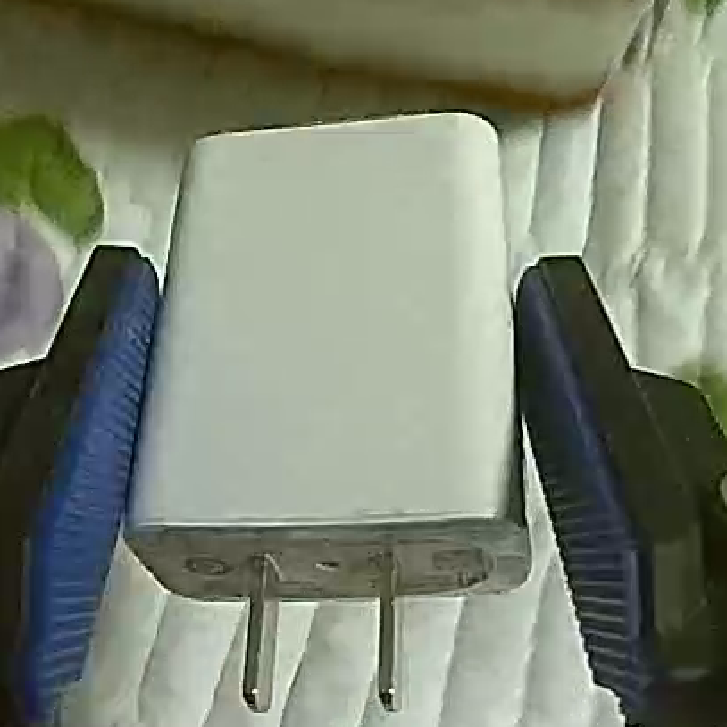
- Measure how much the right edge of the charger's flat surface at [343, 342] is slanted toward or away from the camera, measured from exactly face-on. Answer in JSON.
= {"direction": "toward", "degrees": 7}
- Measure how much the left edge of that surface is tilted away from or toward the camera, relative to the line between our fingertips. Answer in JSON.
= {"direction": "away", "degrees": 6}
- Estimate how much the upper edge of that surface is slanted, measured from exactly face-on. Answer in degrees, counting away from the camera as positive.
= 33
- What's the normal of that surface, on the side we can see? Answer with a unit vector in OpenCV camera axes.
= (-0.08, -0.52, -0.85)
